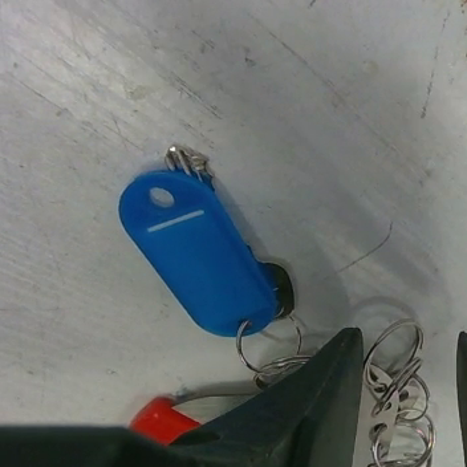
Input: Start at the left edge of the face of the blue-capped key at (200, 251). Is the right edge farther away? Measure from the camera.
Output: No.
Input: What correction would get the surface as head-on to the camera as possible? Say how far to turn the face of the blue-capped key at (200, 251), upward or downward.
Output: Turn it 30 deg upward.
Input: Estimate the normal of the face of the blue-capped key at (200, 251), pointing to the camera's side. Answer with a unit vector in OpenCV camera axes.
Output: [-0.09, 0.46, -0.88]
